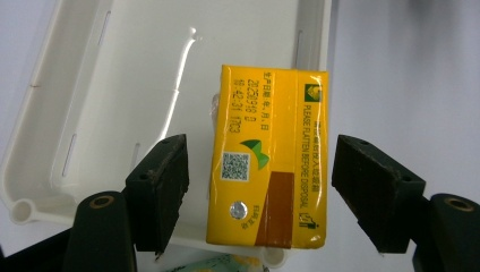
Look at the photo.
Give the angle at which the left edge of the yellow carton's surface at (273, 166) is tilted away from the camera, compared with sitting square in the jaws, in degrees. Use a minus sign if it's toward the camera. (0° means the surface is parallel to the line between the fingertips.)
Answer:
2
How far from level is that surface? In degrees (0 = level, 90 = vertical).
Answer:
1°.
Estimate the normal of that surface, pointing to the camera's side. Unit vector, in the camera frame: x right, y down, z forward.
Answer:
x=-0.03, y=-0.21, z=-0.98
